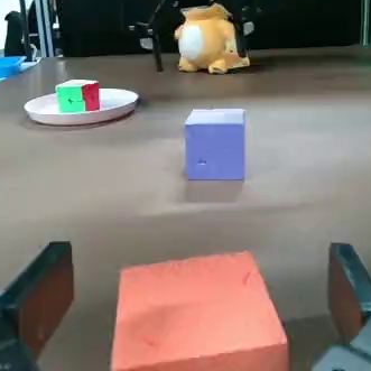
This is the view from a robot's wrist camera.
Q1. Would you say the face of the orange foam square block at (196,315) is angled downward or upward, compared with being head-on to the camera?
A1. Upward

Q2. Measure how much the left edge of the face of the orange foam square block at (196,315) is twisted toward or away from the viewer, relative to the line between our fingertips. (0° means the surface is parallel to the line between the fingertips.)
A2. Away from the viewer by 1 degree

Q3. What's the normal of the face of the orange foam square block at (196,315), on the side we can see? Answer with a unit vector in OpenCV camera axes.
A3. [-0.05, -0.91, -0.42]

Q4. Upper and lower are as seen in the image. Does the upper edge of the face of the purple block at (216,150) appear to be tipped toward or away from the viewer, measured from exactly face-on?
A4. Toward the viewer

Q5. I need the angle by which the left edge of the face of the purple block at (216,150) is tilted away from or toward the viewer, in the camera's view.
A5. Away from the viewer by 4 degrees

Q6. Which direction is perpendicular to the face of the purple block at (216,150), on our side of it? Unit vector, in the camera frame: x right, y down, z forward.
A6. [-0.14, 0.45, -0.88]

